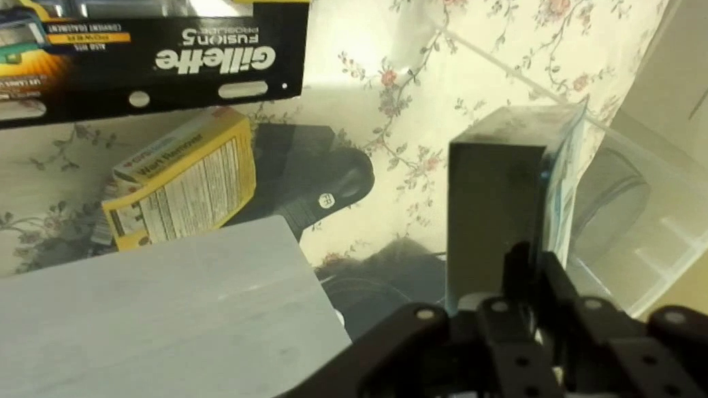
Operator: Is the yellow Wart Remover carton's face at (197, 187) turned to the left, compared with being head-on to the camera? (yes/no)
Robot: no
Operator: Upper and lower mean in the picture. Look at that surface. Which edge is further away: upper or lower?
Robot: lower
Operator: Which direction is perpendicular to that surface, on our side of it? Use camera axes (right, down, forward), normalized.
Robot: (0.86, 0.39, -0.33)
